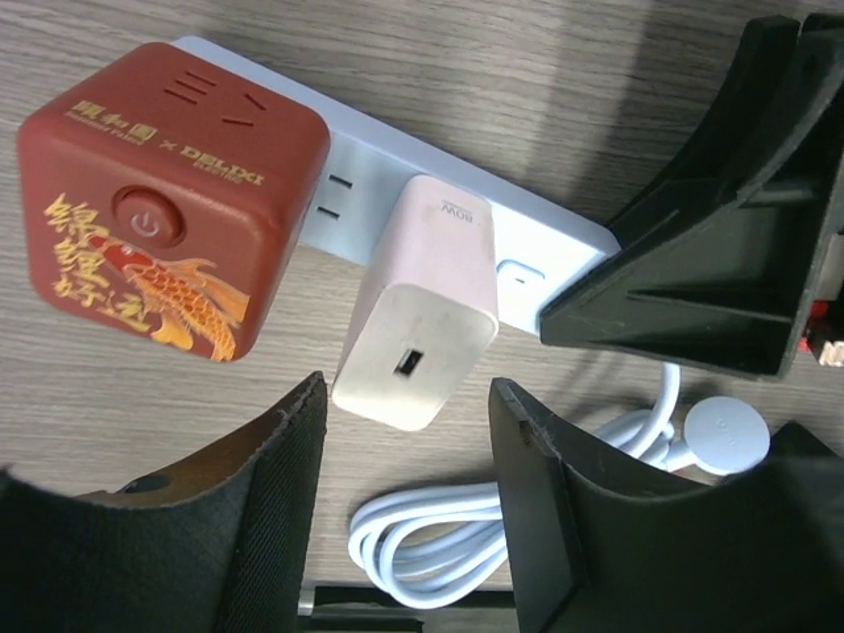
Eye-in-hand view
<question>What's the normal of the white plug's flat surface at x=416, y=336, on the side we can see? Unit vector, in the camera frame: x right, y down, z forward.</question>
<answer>[-0.05, 0.57, -0.82]</answer>
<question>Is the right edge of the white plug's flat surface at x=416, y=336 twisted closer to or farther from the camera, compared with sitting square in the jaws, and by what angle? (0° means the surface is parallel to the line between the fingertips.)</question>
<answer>closer to the camera by 3 degrees</answer>
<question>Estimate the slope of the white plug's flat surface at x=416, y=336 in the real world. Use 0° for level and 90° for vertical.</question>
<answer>12 degrees</answer>
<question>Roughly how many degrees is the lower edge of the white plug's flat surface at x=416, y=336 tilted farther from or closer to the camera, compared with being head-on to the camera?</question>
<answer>farther from the camera by 37 degrees</answer>
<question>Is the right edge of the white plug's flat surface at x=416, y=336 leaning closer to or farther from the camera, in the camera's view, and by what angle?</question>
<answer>closer to the camera by 4 degrees</answer>
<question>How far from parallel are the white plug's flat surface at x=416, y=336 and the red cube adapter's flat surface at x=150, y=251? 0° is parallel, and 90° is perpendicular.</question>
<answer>2 degrees</answer>
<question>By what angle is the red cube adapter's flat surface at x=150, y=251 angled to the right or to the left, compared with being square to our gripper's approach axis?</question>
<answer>to the left by 3 degrees</answer>
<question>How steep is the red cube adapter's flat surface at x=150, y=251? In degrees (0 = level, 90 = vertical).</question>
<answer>14 degrees</answer>
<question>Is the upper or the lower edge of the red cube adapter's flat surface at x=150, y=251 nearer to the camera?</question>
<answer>the upper edge</answer>
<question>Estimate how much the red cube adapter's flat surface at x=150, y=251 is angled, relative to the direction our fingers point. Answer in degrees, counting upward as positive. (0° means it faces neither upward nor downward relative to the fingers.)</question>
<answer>13</answer>
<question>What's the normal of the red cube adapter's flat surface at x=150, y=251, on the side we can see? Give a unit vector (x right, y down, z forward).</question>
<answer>[-0.03, 0.60, -0.80]</answer>
